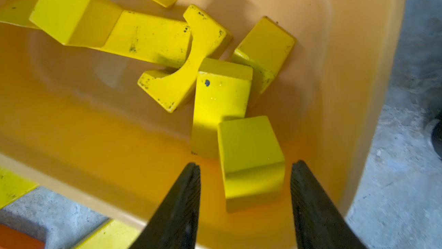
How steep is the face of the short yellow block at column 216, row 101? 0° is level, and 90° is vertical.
16°
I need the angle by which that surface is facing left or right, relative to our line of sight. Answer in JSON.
{"direction": "left", "degrees": 10}
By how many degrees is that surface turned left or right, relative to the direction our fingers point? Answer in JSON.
{"direction": "left", "degrees": 4}
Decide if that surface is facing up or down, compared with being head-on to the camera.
down
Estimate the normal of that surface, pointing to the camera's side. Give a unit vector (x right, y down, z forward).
x=-0.14, y=0.48, z=-0.86
